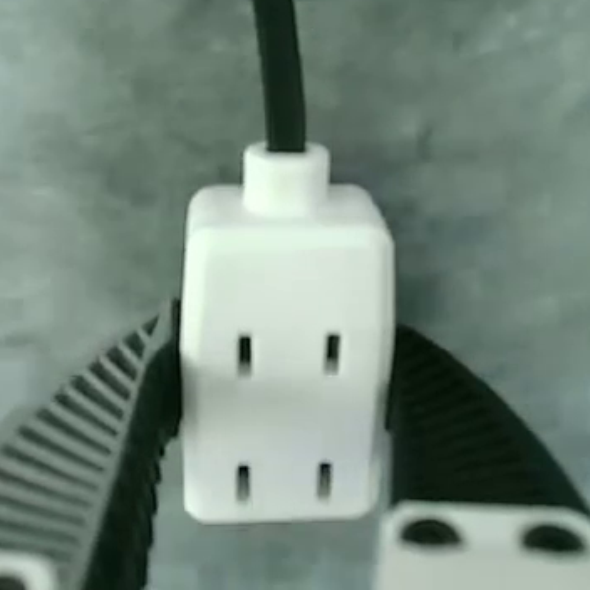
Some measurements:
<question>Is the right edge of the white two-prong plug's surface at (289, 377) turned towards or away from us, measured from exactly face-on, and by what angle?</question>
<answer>3° away</answer>
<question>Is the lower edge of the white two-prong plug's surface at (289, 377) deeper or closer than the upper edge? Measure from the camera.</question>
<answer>Deeper</answer>
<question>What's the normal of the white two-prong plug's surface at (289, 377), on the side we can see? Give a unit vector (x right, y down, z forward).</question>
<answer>[0.06, 0.44, -0.89]</answer>
